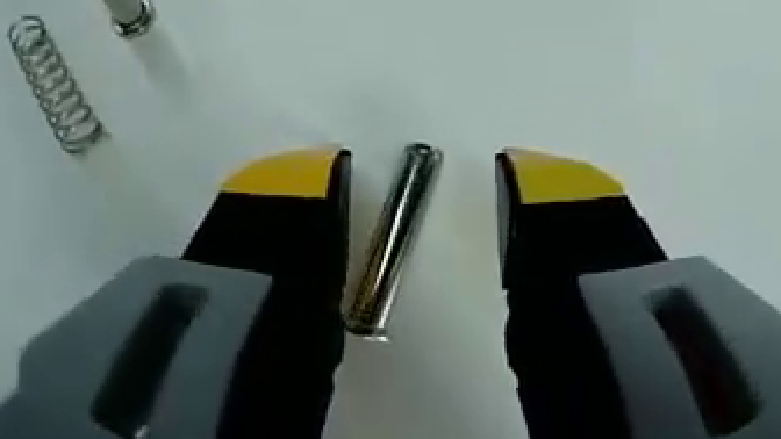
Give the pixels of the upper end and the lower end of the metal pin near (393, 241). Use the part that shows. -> (426, 144) and (358, 335)
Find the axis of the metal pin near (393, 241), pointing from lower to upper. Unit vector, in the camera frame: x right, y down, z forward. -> x=0.32, y=-0.94, z=0.14
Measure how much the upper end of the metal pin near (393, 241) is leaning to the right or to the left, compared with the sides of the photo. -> To the right by 20°
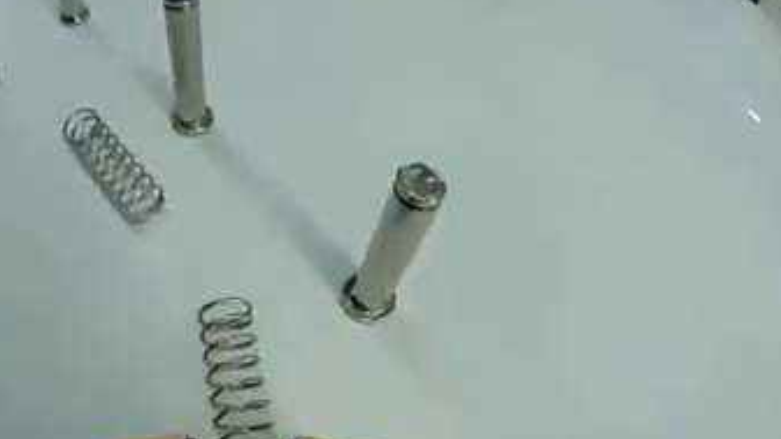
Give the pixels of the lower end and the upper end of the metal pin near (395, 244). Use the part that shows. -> (356, 320) and (431, 168)
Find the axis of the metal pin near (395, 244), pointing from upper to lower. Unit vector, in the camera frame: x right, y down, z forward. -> x=-0.27, y=0.61, z=0.74
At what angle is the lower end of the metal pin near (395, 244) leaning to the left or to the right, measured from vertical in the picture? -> To the left by 26°
